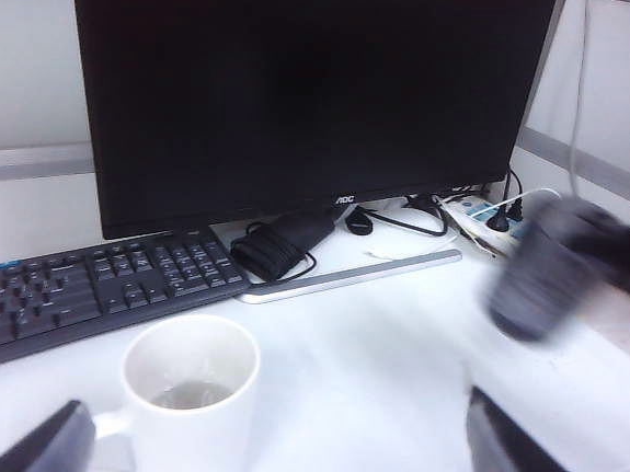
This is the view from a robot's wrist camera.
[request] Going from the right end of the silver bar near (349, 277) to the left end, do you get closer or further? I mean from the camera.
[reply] Closer
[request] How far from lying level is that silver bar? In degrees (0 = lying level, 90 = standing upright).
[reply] 0°
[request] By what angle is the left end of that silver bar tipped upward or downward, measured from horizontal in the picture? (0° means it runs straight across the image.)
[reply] 12° down
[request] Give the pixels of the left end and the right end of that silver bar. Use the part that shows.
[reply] (238, 300) and (461, 254)
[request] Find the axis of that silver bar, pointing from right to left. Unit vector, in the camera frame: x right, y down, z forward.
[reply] (-0.89, 0.14, -0.43)
